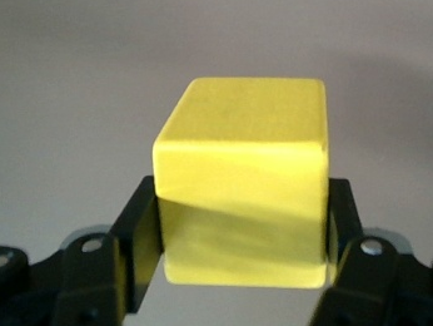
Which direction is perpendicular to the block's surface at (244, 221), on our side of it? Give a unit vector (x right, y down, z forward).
(-0.20, 0.50, -0.85)
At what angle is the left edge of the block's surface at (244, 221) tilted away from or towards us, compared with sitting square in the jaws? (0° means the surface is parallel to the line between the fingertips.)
5° away
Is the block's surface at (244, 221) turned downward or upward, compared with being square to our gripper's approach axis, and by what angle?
8° down
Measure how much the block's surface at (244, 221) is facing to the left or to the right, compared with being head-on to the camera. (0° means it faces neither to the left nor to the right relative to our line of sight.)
10° left
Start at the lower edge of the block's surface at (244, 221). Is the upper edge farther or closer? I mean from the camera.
closer
